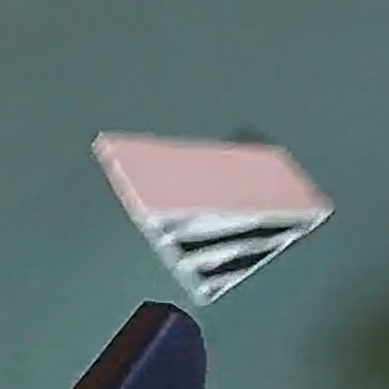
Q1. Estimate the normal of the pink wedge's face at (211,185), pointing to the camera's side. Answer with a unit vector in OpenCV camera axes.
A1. [0.36, -0.77, -0.52]

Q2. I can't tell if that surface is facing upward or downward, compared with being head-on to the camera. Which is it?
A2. Up

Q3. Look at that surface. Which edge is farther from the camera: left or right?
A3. Right

